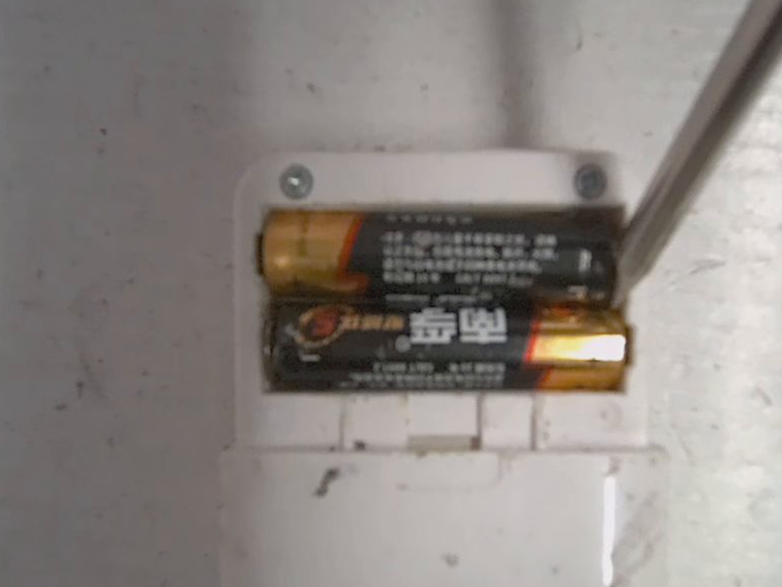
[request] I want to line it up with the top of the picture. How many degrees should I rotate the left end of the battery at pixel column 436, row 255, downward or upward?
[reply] 0 degrees.
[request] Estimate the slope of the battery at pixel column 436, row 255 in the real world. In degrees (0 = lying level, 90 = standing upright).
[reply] 7 degrees.
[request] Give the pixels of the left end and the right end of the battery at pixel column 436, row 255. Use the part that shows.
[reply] column 258, row 255 and column 618, row 256
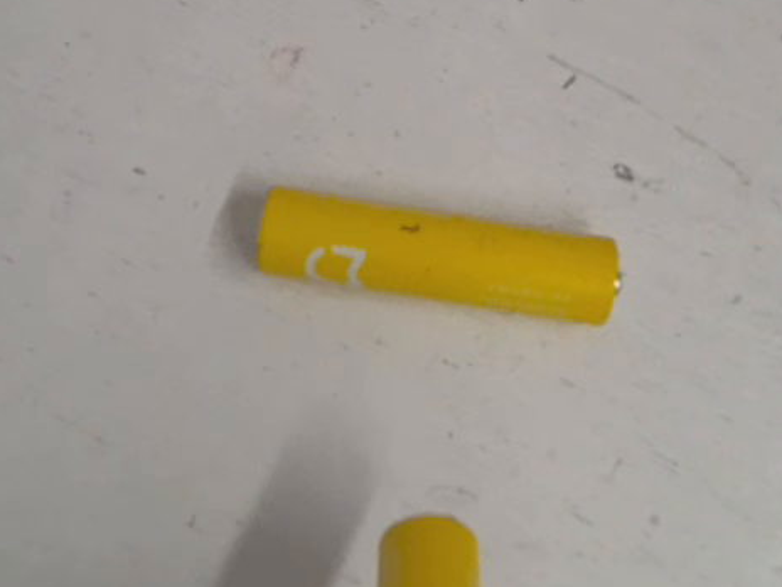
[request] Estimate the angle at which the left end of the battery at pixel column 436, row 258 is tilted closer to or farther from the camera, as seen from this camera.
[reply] Closer to the camera by 4 degrees.
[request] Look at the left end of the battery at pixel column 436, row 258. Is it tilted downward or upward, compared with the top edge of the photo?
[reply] Upward.
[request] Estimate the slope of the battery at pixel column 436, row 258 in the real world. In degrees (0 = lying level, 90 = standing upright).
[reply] 1 degree.
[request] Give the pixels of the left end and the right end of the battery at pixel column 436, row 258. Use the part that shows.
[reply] column 259, row 229 and column 618, row 288
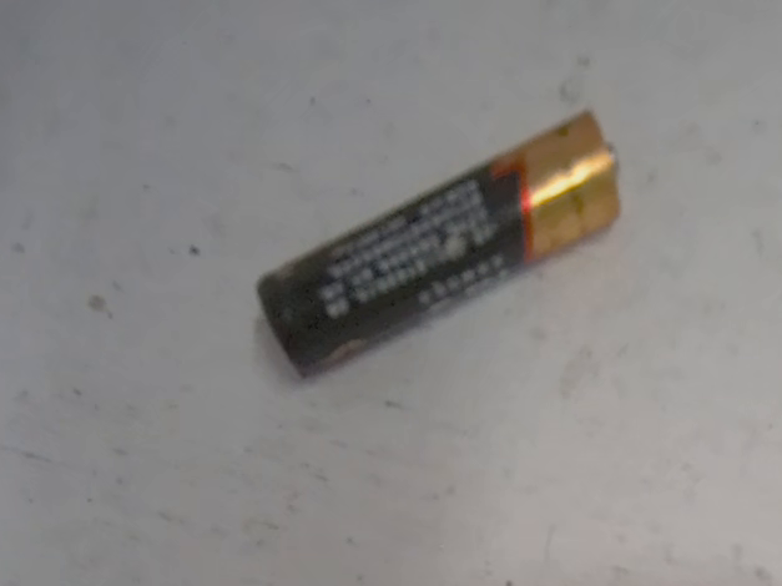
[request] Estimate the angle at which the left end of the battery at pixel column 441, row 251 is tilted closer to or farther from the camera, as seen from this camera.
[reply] Farther from the camera by 1 degree.
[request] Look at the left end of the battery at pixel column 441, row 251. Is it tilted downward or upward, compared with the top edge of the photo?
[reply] Downward.
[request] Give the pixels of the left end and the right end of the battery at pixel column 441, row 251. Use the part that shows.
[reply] column 275, row 339 and column 615, row 160
